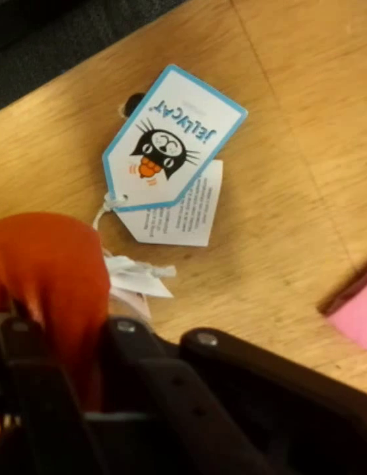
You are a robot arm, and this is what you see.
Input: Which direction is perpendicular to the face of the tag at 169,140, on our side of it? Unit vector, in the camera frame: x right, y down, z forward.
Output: (0.23, 0.20, -0.95)
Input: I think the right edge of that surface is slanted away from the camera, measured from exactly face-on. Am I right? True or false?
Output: True.
